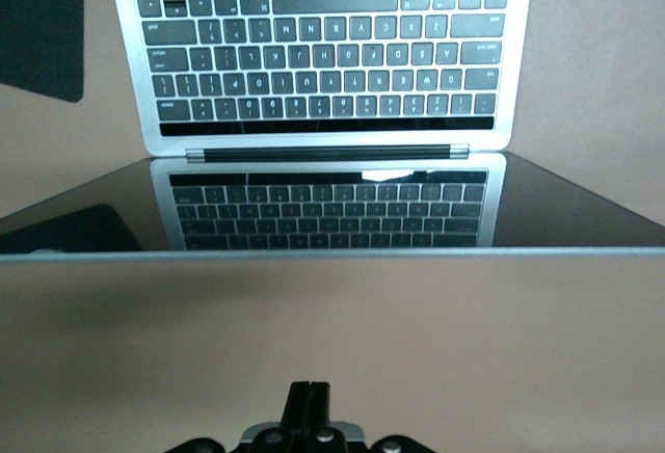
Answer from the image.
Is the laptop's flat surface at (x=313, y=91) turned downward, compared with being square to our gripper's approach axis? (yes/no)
Yes
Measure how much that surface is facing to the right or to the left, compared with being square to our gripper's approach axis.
To the left by 1°
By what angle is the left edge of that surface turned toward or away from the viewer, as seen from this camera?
Away from the viewer by 3°
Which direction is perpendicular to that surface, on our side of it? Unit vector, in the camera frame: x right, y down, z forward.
[-0.01, 0.33, -0.94]
